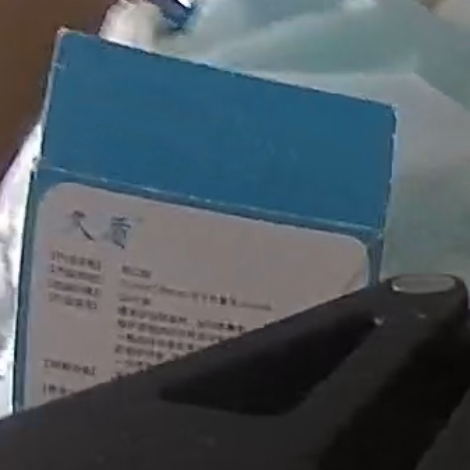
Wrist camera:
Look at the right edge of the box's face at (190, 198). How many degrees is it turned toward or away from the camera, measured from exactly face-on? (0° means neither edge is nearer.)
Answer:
3 degrees toward.
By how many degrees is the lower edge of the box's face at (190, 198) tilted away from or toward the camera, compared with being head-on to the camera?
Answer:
3 degrees away.
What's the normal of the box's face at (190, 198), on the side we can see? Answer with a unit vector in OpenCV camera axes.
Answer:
(-0.01, 0.09, -1.00)
